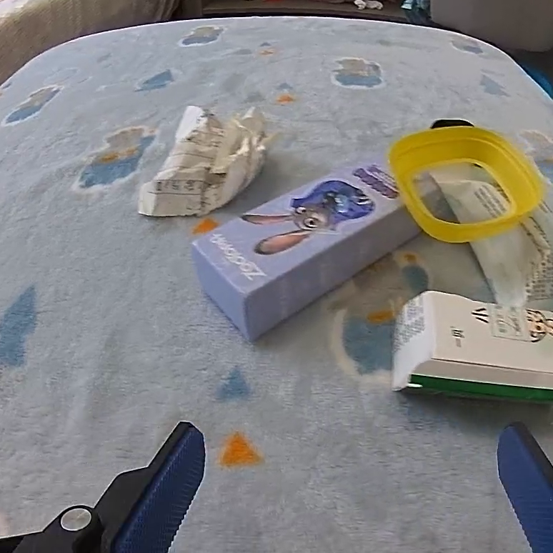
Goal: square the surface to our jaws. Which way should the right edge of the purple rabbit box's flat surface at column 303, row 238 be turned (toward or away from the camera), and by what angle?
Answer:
turn it toward the camera by 5 degrees
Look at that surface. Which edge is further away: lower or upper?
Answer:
upper
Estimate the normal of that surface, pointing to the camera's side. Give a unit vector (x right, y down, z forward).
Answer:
(-0.02, -0.67, -0.74)
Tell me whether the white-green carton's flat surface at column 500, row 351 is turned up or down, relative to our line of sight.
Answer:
up
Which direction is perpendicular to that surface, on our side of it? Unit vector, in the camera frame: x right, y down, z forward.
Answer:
(-0.02, -0.70, -0.72)
